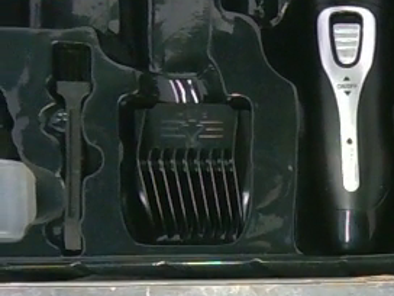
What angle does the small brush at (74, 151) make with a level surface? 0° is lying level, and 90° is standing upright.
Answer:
0 degrees
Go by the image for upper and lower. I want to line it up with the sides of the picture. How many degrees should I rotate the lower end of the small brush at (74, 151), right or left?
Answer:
0 degrees
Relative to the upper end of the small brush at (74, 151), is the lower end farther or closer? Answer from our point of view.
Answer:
closer
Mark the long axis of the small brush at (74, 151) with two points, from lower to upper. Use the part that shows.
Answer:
(74, 253) and (73, 42)
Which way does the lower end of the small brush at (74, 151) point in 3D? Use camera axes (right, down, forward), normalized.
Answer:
x=-0.04, y=0.97, z=-0.24
